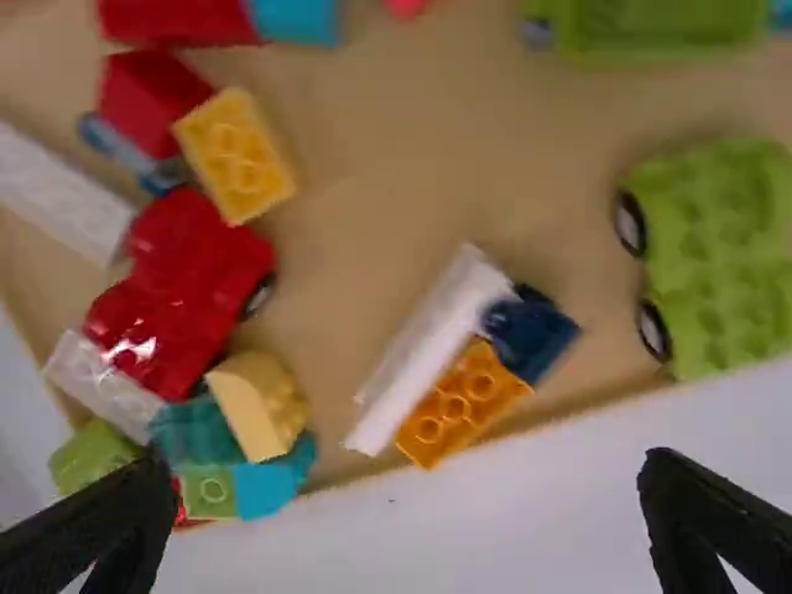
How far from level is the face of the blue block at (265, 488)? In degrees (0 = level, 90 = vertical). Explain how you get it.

Normal (right, down, forward): [-0.12, 0.16, -0.98]
Up: [-0.12, 0.23, -0.97]
Result: 4°.

